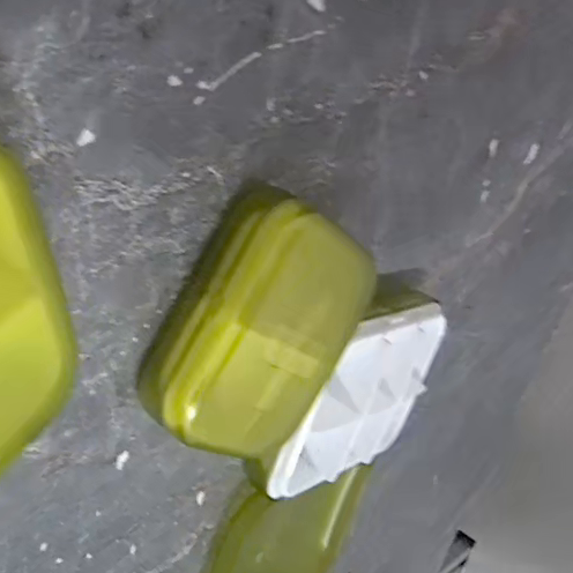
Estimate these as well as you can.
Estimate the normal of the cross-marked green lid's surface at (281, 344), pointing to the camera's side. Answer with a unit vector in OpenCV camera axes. [0.77, 0.41, -0.48]
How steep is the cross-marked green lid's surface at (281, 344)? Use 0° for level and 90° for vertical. 3°
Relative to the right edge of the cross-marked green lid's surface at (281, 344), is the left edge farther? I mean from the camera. no
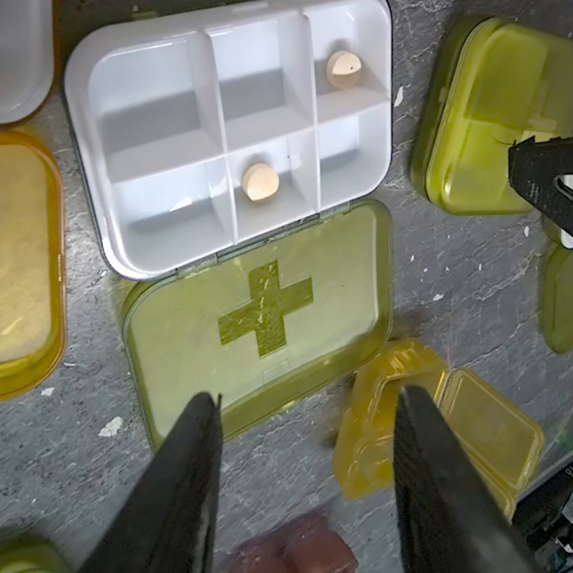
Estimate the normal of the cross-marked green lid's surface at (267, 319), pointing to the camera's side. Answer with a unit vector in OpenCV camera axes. [0.44, 0.57, -0.69]
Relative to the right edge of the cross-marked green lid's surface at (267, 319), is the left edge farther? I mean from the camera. no
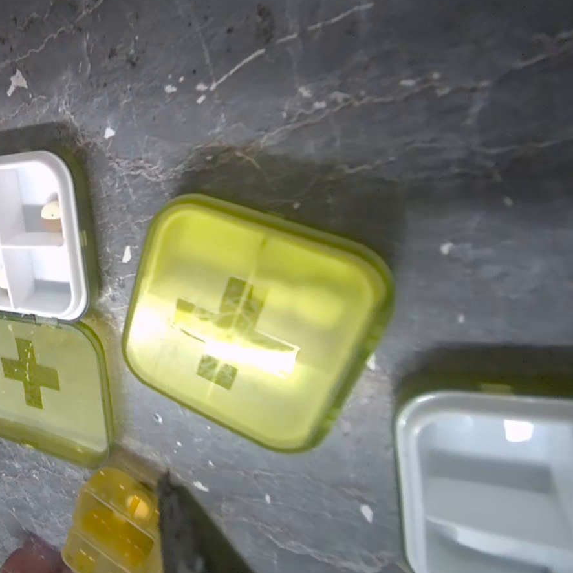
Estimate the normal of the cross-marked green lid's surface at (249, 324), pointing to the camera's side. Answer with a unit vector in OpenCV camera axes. [-0.11, 0.33, -0.94]
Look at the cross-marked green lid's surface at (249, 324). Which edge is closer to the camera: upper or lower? upper
